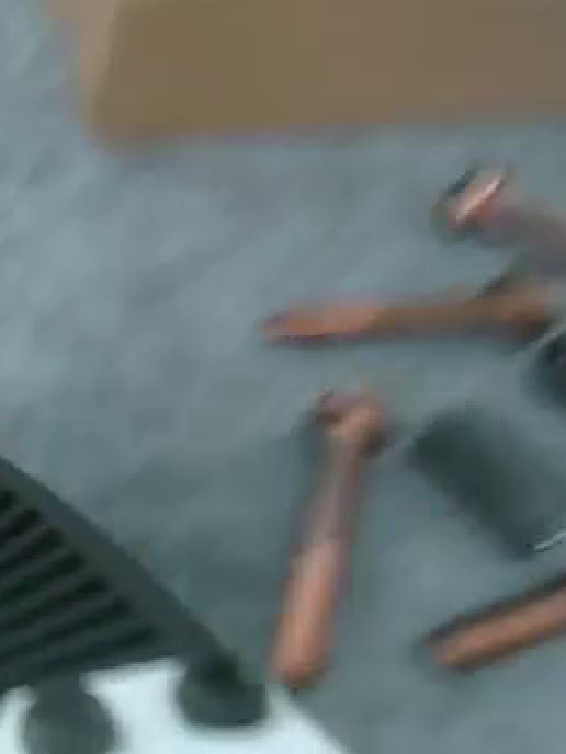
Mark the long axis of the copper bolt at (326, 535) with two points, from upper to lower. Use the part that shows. (362, 391) and (289, 687)
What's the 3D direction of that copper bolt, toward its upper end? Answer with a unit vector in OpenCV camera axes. [0.25, -0.82, 0.52]
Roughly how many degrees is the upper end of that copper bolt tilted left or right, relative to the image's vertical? right by 14 degrees
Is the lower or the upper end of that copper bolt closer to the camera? lower
